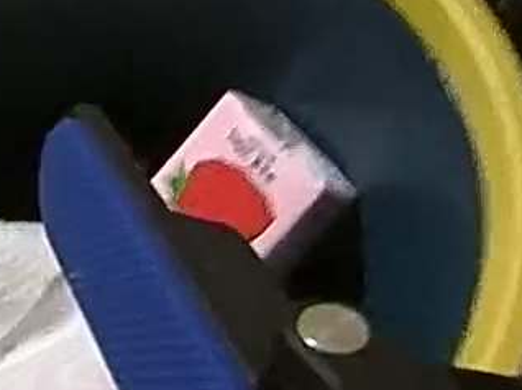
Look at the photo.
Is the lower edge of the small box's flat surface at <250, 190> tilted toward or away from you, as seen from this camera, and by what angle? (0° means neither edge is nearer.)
7° toward me
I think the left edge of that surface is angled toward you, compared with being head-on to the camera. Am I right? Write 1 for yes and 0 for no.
0
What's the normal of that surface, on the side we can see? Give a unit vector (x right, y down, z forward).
[-0.32, -0.10, -0.94]
